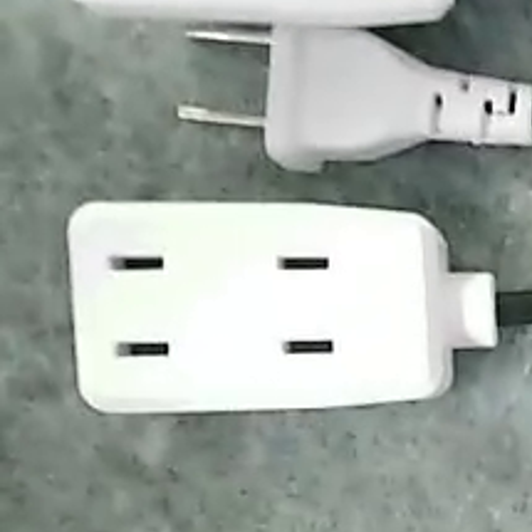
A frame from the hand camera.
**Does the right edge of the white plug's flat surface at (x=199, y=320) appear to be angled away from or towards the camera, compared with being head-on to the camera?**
towards

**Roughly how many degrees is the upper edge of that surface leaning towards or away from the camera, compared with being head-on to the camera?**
away by 2 deg

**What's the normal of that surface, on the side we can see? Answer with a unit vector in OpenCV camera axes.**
[-0.19, -0.08, -0.98]

